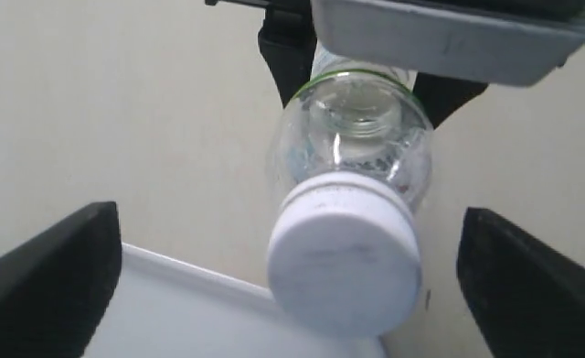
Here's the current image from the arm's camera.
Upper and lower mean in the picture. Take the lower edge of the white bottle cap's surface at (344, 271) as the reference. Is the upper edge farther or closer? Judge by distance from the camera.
Closer.

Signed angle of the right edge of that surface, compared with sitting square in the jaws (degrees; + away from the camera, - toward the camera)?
-14

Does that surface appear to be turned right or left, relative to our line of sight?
Left.

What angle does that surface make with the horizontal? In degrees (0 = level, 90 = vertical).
24 degrees.

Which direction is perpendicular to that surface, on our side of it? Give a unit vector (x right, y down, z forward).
[-0.23, 0.43, -0.87]

